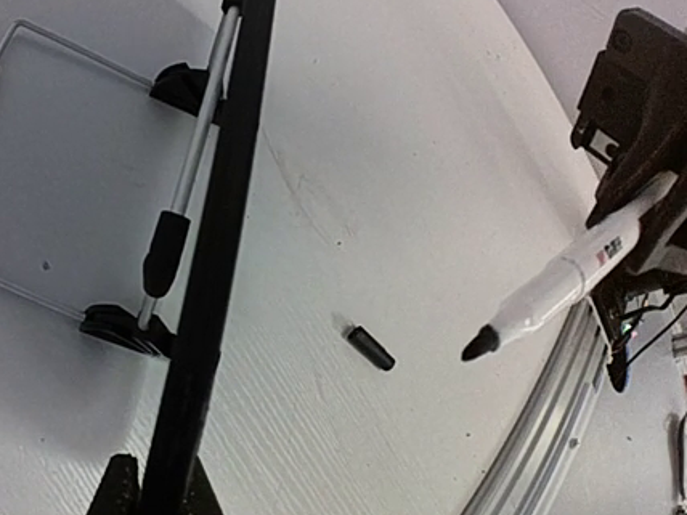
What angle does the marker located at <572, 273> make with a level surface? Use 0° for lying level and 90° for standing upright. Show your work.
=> Ends: left <463, 361>; right <673, 174>
Axis, right to left (right, down, forward): x=-0.74, y=0.31, z=-0.60
Up: x=0.66, y=-0.25, z=-0.71
Result: 8°.
